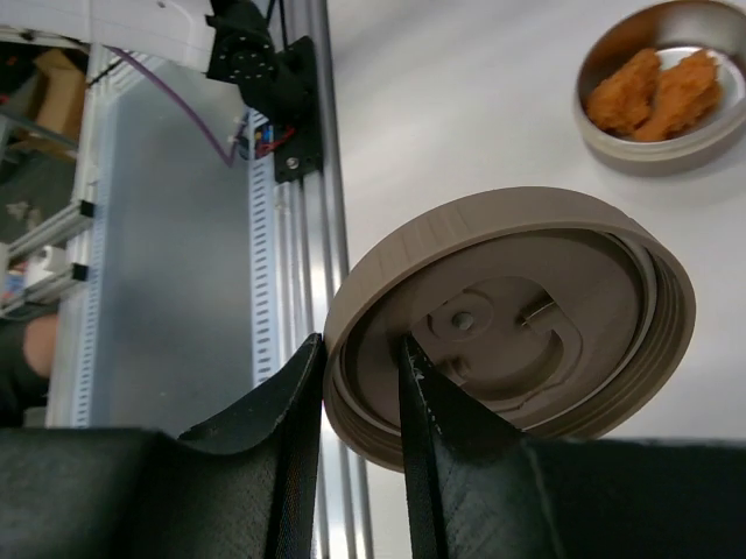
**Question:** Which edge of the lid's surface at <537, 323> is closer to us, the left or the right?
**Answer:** The left edge

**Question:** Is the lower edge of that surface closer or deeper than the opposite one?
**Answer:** Deeper

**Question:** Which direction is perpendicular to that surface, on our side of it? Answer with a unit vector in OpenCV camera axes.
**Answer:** (0.08, 0.58, -0.81)

